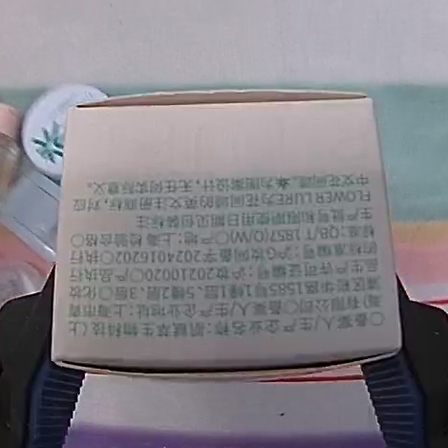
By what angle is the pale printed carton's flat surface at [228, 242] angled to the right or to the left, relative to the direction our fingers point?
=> To the left by 2 deg
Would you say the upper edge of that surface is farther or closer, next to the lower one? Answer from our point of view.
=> Farther
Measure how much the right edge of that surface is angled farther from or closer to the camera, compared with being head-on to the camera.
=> 0 deg
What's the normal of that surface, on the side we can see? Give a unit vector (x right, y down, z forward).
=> (-0.01, -0.24, -0.97)
